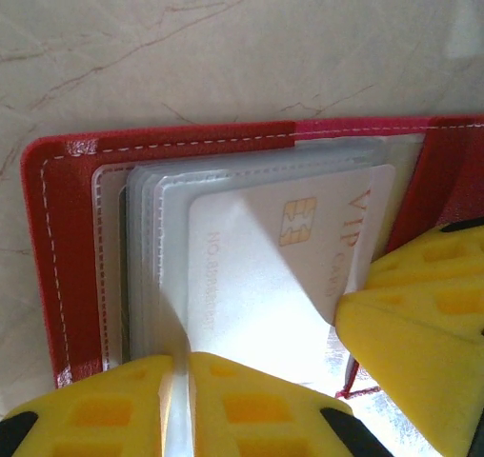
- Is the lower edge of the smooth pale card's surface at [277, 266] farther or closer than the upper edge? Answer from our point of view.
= Farther
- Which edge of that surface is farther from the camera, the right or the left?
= Right
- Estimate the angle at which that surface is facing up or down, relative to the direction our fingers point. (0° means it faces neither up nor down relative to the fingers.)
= 0°
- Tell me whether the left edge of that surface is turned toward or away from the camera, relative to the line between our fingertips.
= Toward
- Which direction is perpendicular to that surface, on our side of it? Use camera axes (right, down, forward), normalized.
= (0.50, 0.41, -0.76)
